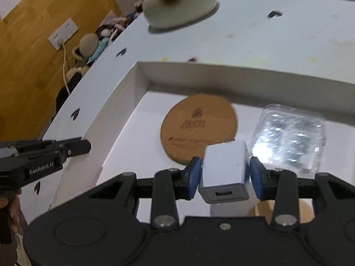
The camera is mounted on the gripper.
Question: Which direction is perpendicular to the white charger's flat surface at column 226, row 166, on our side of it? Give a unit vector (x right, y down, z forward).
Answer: x=-0.37, y=-0.70, z=-0.61

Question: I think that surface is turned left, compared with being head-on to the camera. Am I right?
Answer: Yep.

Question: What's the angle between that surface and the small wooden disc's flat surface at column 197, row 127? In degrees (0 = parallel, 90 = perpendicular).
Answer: 15°.

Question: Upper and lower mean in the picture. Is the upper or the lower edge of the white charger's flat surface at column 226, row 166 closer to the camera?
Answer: Lower.

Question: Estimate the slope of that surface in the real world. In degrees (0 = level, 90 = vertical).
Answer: 15°.

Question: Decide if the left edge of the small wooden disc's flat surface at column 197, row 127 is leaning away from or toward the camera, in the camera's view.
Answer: Away.

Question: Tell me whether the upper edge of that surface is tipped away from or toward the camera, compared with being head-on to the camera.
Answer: Away.

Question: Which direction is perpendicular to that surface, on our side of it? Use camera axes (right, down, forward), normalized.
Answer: x=-0.41, y=-0.49, z=-0.77

